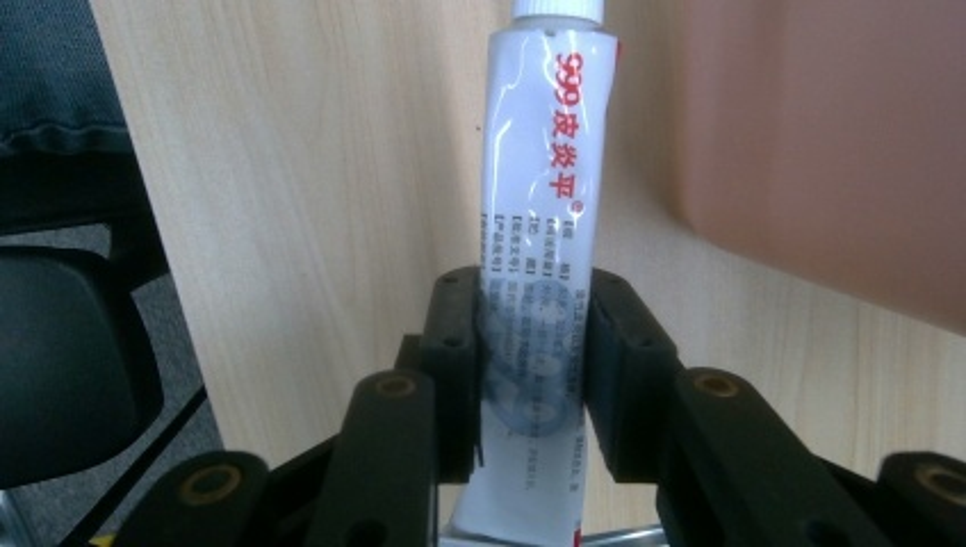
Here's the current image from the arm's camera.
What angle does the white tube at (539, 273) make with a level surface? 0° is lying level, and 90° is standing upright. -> 6°
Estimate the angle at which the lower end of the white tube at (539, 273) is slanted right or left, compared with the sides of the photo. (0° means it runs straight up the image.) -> left by 2°
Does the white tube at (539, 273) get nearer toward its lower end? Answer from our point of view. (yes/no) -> no
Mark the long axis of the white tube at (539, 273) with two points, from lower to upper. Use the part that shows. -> (529, 544) and (548, 0)
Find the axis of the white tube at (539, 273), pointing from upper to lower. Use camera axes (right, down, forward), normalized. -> x=0.00, y=0.94, z=0.33
